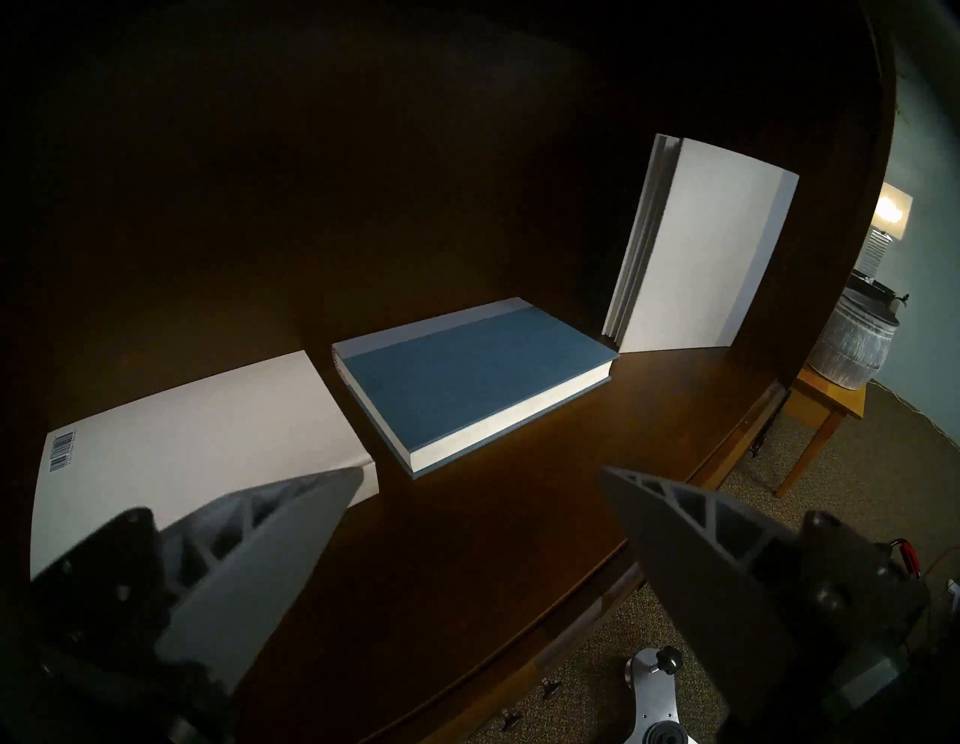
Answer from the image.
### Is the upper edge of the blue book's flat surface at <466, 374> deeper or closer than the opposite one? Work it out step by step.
Normal (right, down, forward): [0.10, -0.80, -0.59]
Result: Deeper

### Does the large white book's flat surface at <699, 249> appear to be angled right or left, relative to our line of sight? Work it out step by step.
Normal (right, down, forward): [0.25, 0.58, -0.78]
Result: Right

